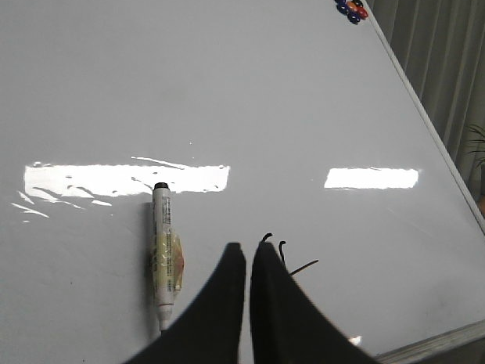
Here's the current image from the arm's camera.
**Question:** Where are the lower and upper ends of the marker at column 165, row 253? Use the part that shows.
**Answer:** column 169, row 329 and column 161, row 182

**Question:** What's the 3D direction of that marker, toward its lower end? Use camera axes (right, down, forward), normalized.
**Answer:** x=0.14, y=0.92, z=-0.37

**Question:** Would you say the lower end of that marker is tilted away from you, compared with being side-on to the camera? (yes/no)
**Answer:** no

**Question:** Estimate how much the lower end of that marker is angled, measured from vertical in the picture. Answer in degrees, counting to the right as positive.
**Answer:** 3

